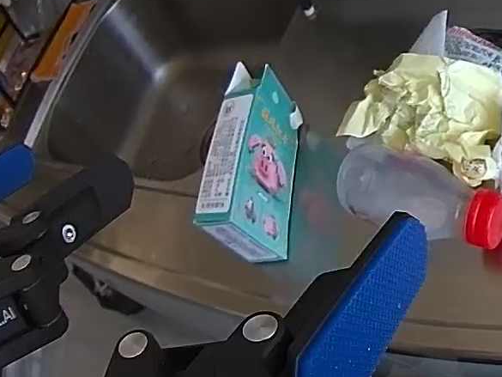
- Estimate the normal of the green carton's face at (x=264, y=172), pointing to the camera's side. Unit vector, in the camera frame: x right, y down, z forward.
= [0.82, -0.09, -0.56]
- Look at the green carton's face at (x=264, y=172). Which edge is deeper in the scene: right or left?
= the right edge
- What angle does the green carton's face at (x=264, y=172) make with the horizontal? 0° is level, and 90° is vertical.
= 88°
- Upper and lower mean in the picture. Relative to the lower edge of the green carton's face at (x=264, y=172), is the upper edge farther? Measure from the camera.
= yep
